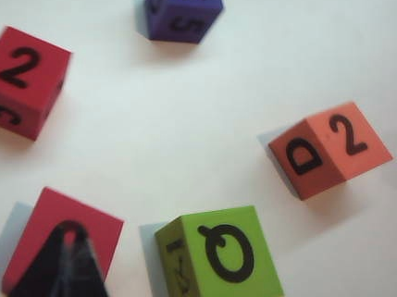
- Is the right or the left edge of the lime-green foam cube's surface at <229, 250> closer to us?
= The left edge
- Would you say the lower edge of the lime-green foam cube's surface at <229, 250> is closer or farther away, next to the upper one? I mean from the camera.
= Closer
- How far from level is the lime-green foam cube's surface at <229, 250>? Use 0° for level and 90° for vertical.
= 1 deg
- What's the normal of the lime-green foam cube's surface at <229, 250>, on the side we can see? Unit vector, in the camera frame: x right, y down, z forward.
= (0.38, -0.39, -0.84)
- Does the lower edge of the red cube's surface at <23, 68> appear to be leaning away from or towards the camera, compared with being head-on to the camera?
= Towards the camera
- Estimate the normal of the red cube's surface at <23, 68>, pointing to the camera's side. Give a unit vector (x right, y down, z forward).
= (0.39, -0.37, -0.84)
